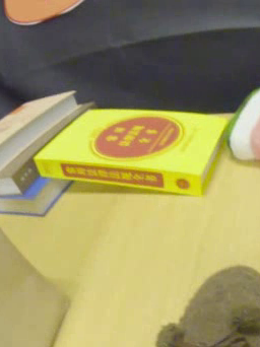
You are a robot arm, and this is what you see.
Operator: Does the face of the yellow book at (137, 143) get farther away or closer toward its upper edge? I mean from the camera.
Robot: Farther away.
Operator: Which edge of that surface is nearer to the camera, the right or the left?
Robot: Right.
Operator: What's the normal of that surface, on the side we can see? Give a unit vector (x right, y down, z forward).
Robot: (-0.16, -0.78, -0.61)
